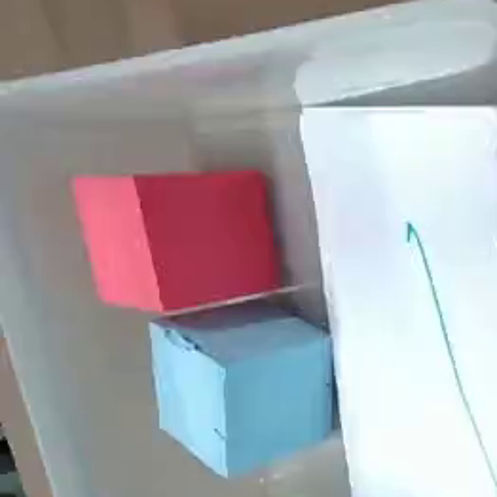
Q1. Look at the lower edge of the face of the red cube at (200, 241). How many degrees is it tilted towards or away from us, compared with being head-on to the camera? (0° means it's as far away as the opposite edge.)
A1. away by 2 deg

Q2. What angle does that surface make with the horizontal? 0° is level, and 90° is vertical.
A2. 88 deg

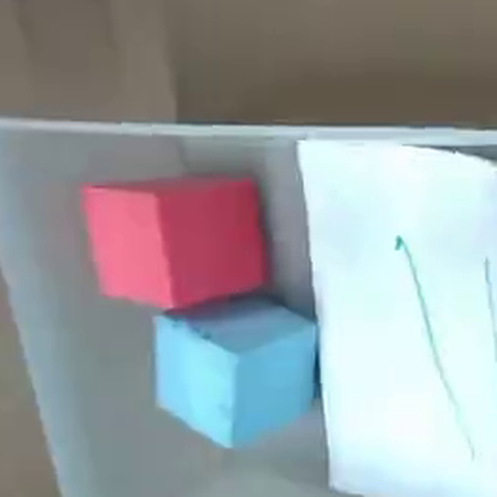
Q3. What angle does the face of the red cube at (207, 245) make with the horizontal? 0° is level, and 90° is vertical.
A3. 89 deg

